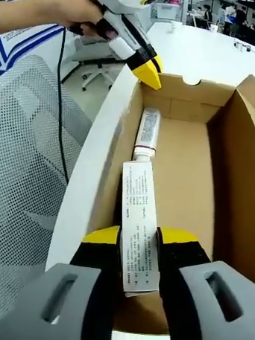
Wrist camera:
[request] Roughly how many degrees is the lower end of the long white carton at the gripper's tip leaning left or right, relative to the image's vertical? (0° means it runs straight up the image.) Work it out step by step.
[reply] Ends: lower <140, 295>; upper <137, 161>
Result: 1 deg right
